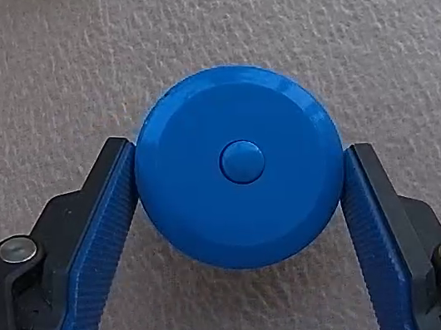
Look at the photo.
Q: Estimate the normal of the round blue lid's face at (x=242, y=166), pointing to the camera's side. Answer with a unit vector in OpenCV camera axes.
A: [0.01, -0.13, -0.99]
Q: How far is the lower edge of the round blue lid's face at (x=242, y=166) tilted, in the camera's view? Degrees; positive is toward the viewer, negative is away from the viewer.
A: 7
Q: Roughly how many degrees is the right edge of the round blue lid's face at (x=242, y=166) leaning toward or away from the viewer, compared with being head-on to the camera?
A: away from the viewer by 3 degrees
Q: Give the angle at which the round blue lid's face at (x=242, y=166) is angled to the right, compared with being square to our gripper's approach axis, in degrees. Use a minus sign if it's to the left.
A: 2
